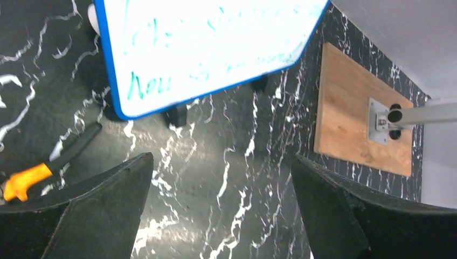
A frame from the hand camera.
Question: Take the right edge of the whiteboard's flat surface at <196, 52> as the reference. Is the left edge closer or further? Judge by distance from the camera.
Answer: Closer

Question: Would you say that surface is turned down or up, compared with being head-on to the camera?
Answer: Down

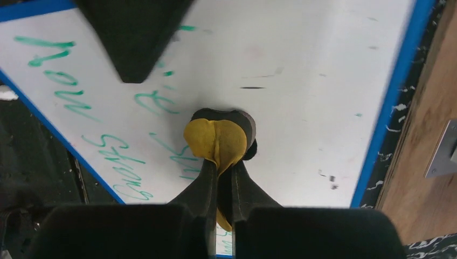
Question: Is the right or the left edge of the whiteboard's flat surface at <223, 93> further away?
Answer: Left

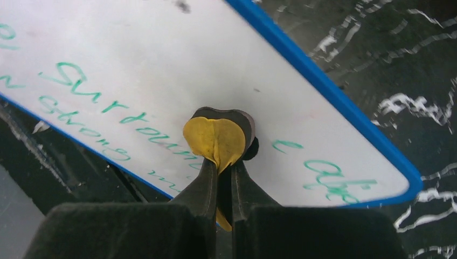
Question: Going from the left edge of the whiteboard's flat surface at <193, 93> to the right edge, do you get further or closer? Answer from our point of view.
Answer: Closer

